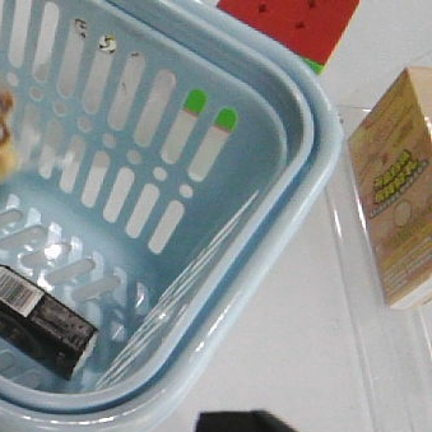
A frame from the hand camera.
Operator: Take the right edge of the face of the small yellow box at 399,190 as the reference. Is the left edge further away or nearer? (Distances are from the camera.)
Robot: further away
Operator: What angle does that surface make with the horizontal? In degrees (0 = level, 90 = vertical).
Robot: 90°
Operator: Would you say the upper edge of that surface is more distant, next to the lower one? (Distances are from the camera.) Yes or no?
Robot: yes
